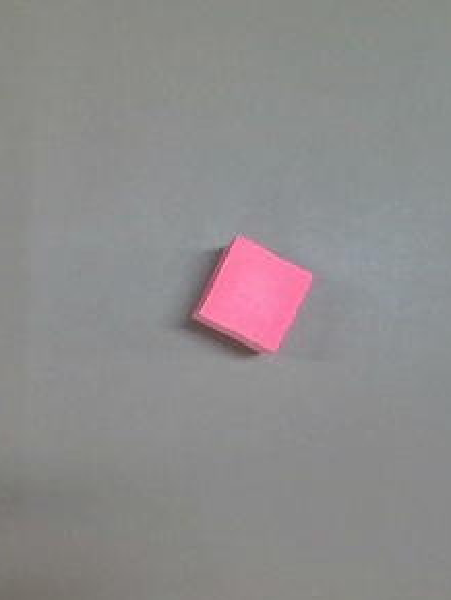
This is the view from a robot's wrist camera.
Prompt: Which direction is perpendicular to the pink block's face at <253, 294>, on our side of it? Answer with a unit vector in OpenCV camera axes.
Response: [0.11, -0.04, -0.99]

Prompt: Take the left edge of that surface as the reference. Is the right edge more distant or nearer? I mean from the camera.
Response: More distant.

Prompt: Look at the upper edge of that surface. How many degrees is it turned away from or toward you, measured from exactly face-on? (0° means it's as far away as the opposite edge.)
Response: 3 degrees away.

